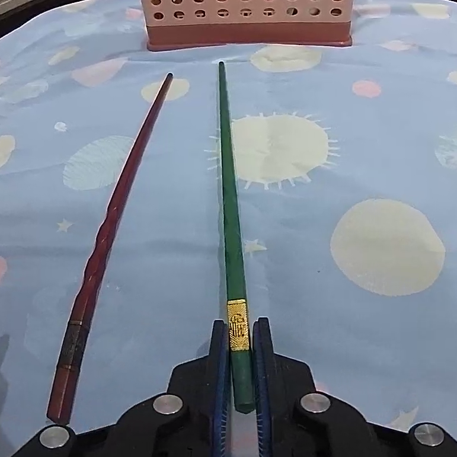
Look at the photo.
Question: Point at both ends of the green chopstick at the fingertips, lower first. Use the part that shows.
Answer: (245, 414) and (221, 61)

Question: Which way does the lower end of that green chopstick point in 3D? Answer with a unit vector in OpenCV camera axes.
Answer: (0.05, 0.74, -0.67)

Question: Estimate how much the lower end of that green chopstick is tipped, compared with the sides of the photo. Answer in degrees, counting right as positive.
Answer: 4

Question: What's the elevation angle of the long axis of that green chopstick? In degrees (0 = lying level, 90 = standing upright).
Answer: 3 deg

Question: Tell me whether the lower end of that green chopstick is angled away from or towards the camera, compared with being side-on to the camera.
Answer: towards the camera

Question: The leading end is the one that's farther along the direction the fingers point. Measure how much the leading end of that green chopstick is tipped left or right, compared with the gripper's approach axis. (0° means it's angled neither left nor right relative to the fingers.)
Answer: left by 5 deg

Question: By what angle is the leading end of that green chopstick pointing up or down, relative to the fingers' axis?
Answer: up by 36 deg

